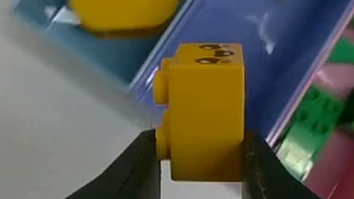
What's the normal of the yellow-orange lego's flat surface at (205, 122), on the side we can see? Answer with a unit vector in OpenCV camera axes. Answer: x=-0.06, y=0.06, z=-1.00
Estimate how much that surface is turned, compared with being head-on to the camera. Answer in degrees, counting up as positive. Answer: -6
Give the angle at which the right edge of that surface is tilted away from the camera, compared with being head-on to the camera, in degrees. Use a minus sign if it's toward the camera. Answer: 0
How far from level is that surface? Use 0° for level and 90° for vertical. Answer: 10 degrees
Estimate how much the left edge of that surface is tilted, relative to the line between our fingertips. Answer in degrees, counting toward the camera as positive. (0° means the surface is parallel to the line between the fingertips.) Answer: 2
